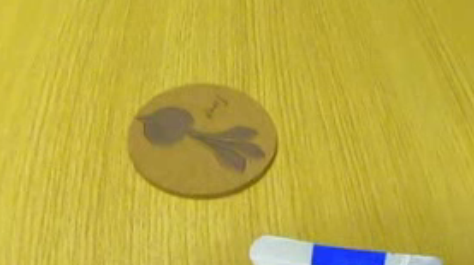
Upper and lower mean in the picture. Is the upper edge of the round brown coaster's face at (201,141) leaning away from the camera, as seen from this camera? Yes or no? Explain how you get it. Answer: Normal (right, down, forward): (0.01, -0.65, -0.76)
Result: Yes
